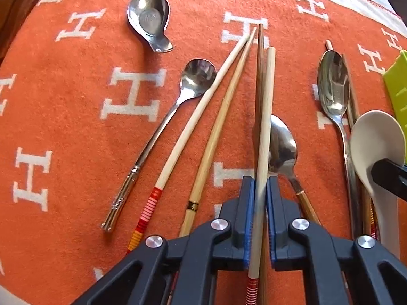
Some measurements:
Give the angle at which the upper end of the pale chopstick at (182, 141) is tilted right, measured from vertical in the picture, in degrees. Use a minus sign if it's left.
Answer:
28
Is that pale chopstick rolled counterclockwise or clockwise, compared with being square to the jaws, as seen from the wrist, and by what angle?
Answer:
Clockwise by 27°.
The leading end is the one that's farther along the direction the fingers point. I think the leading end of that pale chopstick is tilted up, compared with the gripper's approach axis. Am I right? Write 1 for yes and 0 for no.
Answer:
1
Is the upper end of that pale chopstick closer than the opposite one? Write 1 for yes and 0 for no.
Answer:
0
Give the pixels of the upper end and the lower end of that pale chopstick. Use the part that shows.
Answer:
(248, 33) and (130, 253)
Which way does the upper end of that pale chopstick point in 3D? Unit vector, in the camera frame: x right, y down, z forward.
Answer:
x=0.44, y=-0.87, z=0.23
